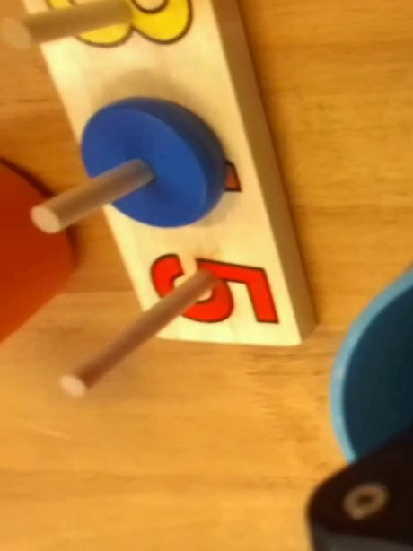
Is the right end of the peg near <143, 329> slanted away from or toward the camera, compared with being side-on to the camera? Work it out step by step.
Ends: right <212, 273>; left <66, 392>
Axis, left to right (right, down, forward): x=0.52, y=-0.48, z=0.70
Result: away
